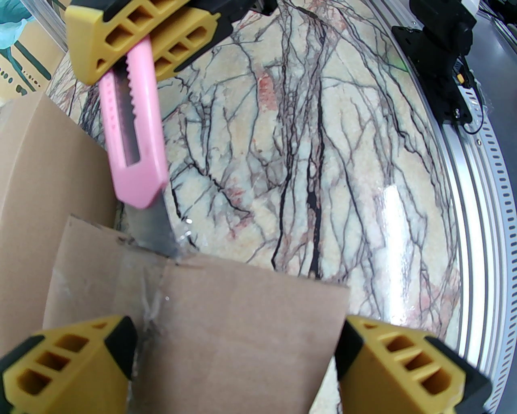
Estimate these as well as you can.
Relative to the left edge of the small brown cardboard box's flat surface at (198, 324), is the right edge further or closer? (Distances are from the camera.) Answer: Closer.
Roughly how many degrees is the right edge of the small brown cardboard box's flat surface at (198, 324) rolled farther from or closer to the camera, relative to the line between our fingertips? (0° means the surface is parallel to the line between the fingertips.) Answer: Closer by 17°.
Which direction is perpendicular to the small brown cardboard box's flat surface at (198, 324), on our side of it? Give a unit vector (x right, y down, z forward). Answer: [-0.17, -0.34, -0.93]
